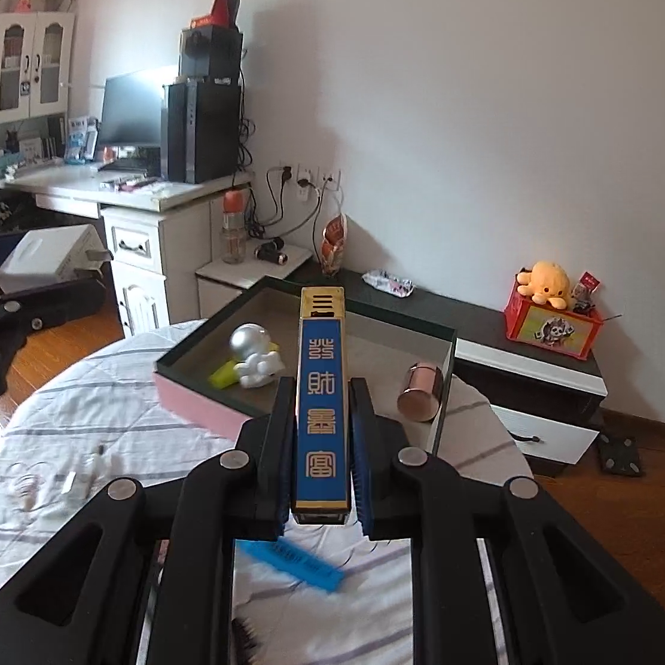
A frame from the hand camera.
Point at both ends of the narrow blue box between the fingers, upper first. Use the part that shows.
(321, 287) and (322, 524)
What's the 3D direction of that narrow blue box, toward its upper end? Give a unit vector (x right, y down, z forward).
x=-0.02, y=-0.67, z=0.74
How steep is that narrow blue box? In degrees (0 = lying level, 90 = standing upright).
7 deg.
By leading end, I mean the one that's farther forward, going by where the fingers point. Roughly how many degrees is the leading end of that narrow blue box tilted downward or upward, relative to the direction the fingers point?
Up by 22 deg.
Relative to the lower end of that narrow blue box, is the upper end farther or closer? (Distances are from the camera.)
Farther.
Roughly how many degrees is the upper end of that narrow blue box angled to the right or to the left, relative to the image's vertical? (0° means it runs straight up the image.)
0 deg.
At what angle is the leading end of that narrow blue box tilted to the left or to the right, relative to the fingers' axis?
0 deg.
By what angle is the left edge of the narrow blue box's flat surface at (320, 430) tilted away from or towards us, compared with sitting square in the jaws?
Towards by 1 deg.
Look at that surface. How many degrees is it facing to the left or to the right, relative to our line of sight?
Right by 1 deg.
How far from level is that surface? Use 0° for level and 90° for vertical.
8 deg.
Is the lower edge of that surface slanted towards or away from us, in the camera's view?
Towards.
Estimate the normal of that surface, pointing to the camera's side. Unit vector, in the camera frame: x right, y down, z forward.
x=0.04, y=-0.75, z=-0.66
